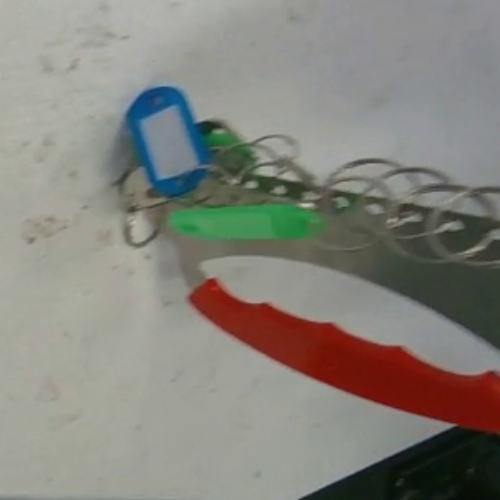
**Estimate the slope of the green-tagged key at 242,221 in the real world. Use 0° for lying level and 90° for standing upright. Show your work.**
Ends: right 322,221; left 168,222
Axis, left to right (right, down, forward): (0.75, 0.04, -0.66)
Up: (0.78, 0.31, -0.54)
Result: 72 deg

